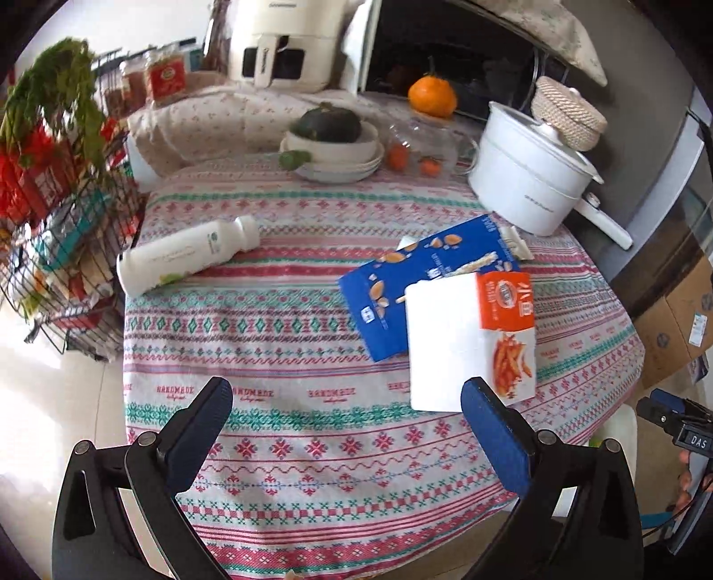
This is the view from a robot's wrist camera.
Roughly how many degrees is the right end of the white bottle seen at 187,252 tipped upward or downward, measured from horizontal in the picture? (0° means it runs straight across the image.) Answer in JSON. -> {"direction": "up", "degrees": 21}
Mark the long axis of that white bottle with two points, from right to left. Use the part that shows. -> 258,227 and 120,281
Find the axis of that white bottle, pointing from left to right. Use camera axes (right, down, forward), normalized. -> (0.78, -0.35, 0.52)
